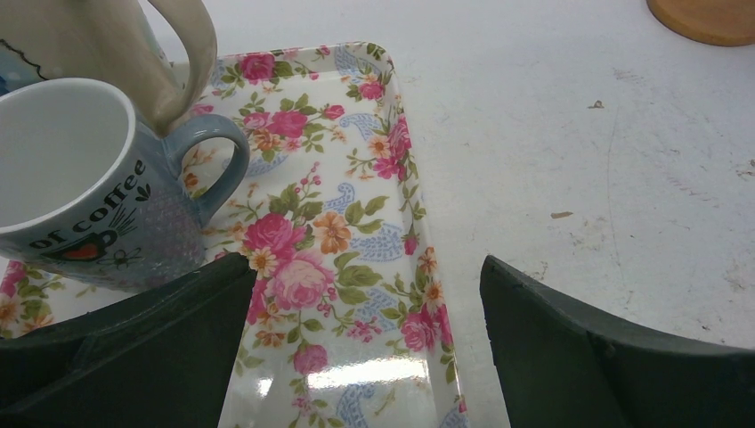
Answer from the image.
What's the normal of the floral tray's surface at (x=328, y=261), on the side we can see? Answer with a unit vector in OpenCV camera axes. x=-0.02, y=-0.49, z=-0.87
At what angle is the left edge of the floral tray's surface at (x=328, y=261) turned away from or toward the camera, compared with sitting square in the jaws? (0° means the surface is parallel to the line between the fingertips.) 1 deg away from the camera
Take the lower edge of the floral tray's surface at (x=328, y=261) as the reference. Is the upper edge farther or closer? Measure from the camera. Farther
